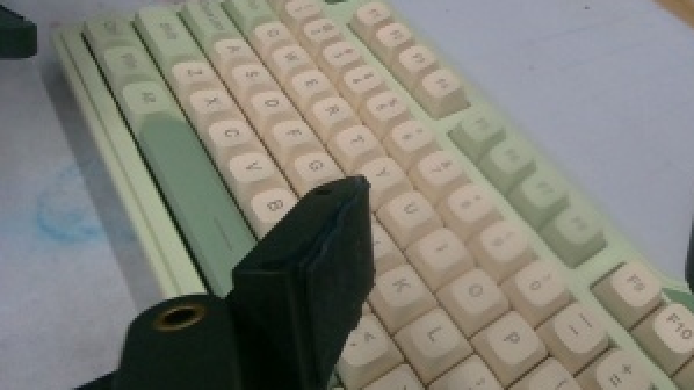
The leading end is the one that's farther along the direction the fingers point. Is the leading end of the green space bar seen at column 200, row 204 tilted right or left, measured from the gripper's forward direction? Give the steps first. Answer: Ends: upper column 153, row 116; lower column 243, row 286
Axis, lower to upper (right, down, forward): x=-0.47, y=-0.67, z=0.57
Fingers: x=0.26, y=-0.31, z=0.92
Result: left
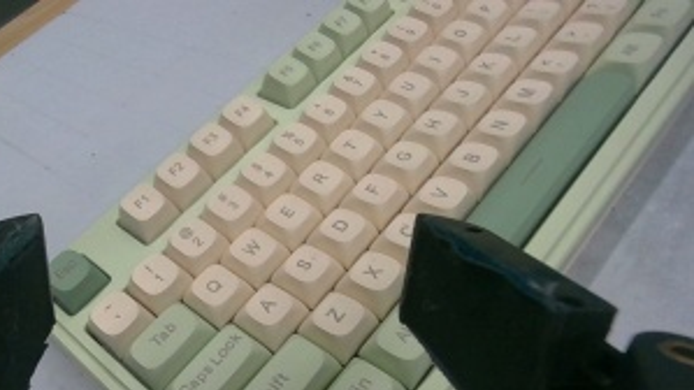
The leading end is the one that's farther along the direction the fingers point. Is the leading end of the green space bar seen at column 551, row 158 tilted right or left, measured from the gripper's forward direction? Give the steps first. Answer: Ends: upper column 619, row 68; lower column 495, row 233
Axis, lower to upper (right, down, forward): x=0.55, y=-0.62, z=0.56
Fingers: x=-0.27, y=-0.15, z=0.95
Result: right
